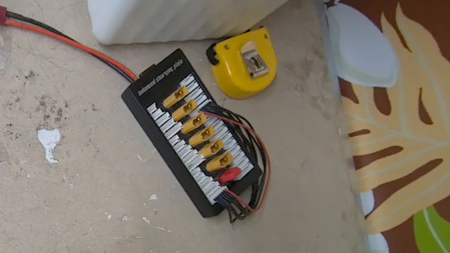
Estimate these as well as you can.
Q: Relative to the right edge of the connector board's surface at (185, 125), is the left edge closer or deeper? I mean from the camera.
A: Closer
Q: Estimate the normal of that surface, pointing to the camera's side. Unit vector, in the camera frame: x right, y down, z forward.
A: x=0.61, y=-0.26, z=-0.75
